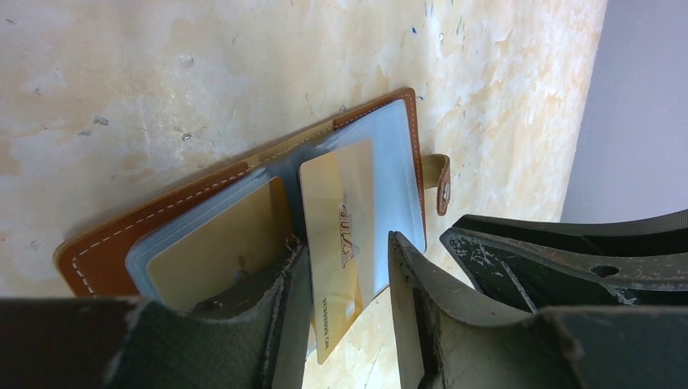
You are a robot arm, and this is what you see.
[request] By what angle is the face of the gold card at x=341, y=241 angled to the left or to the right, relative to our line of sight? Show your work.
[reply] Normal (right, down, forward): x=0.84, y=0.15, z=-0.52
Result: 59° right
